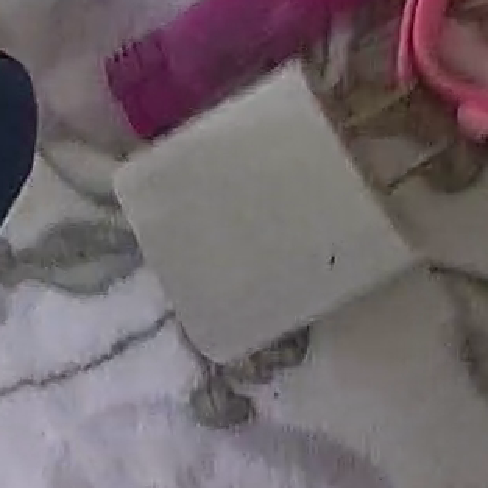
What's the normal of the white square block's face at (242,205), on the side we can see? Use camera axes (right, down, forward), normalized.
[-0.35, -0.03, -0.94]
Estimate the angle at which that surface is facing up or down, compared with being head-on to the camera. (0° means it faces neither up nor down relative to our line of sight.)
Up by 4°.
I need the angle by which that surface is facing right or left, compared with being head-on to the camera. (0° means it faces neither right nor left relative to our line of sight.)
Left by 21°.
